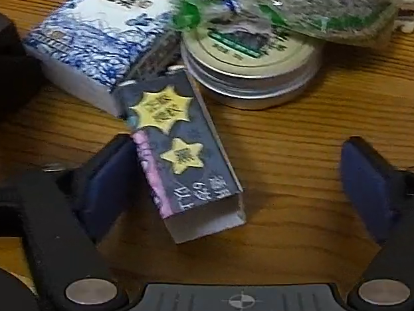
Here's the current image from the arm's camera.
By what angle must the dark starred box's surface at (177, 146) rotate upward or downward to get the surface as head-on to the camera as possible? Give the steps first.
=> Normal (right, down, forward): (-0.03, -0.53, -0.85)
Result: Turn it 33 degrees downward.
